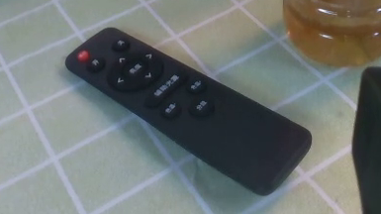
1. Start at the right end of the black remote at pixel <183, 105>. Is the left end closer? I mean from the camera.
no
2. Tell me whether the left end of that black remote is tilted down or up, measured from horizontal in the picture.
up
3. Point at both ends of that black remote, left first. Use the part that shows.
<77, 40> and <295, 175>
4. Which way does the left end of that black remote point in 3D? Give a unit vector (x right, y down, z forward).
(-0.73, -0.43, 0.53)
